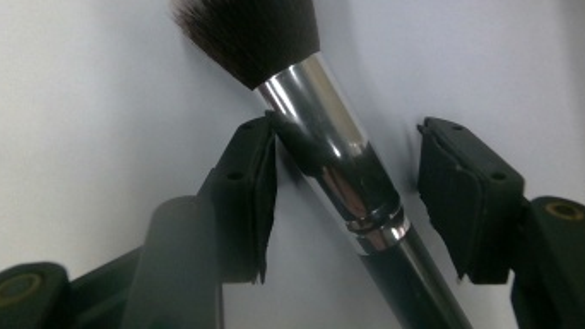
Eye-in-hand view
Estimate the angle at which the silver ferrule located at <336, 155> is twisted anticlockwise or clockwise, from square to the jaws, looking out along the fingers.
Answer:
32 degrees anticlockwise
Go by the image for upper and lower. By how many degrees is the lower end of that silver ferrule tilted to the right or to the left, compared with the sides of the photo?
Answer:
32 degrees to the right
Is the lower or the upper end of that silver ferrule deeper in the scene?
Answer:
The lower end
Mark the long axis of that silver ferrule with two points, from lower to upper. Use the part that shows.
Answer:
<392, 245> and <284, 69>
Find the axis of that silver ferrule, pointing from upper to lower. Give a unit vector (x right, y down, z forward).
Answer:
[0.53, 0.83, 0.17]
